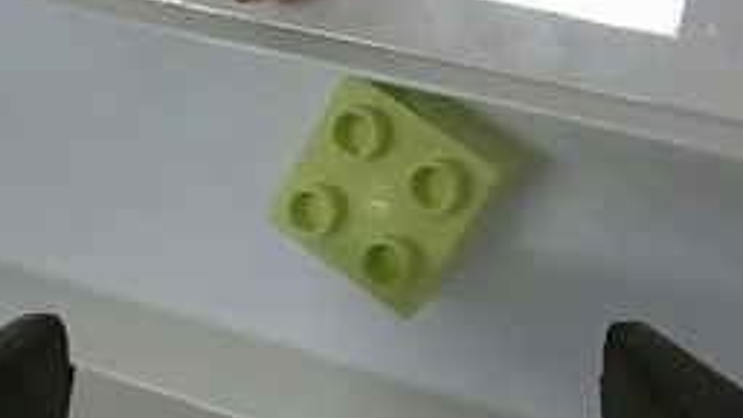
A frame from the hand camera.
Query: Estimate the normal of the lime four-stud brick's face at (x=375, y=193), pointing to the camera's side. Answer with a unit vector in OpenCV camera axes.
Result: (-0.34, 0.14, -0.93)
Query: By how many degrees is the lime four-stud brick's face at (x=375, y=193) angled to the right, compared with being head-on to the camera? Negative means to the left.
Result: -20
